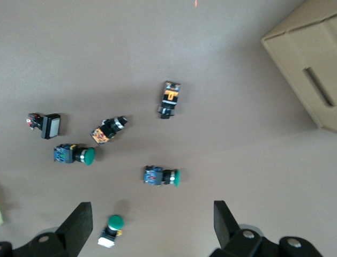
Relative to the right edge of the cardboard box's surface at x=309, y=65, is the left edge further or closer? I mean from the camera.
Further
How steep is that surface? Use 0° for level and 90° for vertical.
89 degrees
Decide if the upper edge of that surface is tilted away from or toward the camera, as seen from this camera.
Toward
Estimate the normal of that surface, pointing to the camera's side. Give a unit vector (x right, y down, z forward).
[-0.76, 0.63, 0.17]
